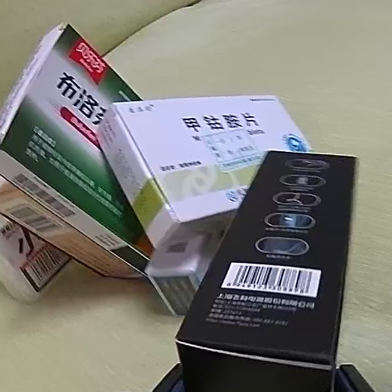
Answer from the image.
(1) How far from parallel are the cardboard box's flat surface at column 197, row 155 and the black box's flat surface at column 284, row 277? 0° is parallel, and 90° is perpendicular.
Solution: 36 degrees.
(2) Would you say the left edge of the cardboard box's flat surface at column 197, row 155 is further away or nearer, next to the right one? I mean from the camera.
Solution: Nearer.
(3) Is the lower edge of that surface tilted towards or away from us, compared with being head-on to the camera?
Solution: Towards.
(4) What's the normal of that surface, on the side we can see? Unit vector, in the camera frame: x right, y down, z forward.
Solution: (0.40, -0.58, -0.72)
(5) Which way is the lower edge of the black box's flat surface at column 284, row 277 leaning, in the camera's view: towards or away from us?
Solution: Towards.
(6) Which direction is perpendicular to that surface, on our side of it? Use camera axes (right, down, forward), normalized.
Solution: (-0.12, -0.86, -0.50)
